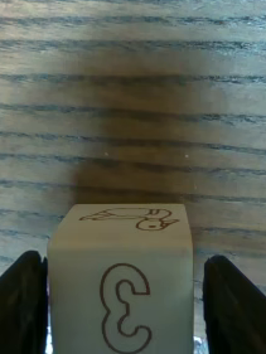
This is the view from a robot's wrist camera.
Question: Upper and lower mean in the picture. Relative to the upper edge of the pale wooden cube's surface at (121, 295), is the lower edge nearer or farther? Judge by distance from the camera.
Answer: farther

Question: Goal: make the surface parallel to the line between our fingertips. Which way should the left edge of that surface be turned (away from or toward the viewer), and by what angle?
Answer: turn it 2° toward the viewer

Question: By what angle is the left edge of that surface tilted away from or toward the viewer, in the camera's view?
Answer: 5° away from the viewer

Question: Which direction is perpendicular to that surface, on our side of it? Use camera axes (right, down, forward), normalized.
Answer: x=-0.05, y=0.12, z=-0.99

